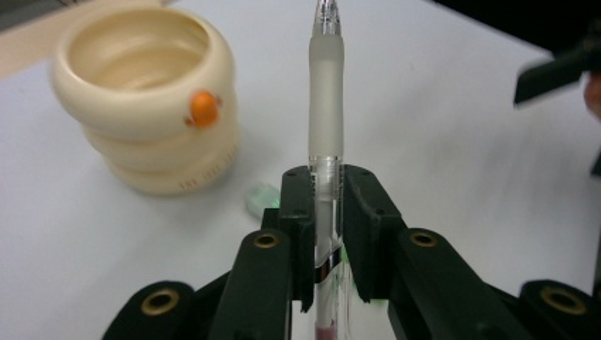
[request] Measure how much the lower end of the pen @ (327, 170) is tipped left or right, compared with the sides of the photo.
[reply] 1° right
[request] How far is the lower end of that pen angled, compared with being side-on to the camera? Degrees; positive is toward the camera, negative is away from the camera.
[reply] -1
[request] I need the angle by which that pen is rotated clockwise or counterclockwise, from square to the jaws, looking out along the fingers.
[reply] 1° counterclockwise
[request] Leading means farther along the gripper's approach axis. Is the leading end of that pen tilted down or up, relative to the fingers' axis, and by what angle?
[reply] 74° up
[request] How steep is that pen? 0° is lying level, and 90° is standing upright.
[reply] 33°
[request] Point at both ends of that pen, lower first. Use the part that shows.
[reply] (328, 339) and (325, 0)
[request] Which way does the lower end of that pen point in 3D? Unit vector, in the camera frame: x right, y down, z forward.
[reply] x=0.01, y=1.00, z=0.02
